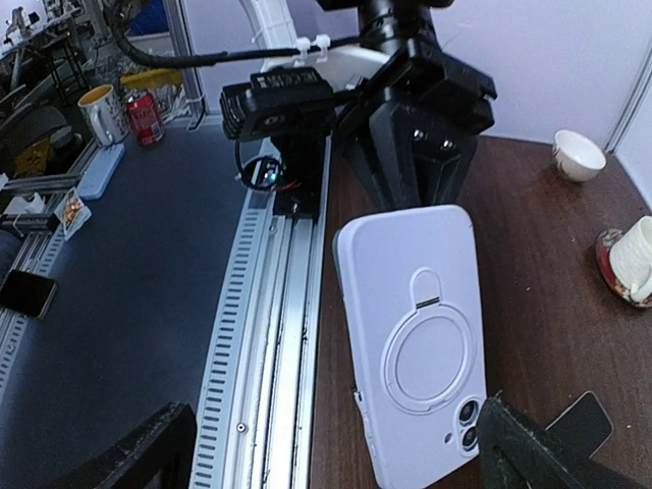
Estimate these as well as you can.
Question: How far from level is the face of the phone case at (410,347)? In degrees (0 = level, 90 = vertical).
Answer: 40°

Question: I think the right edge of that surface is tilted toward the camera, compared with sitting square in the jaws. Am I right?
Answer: No

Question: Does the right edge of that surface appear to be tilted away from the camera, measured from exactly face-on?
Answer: Yes

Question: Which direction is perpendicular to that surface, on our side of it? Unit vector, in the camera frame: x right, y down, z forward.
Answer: [0.36, -0.05, -0.93]

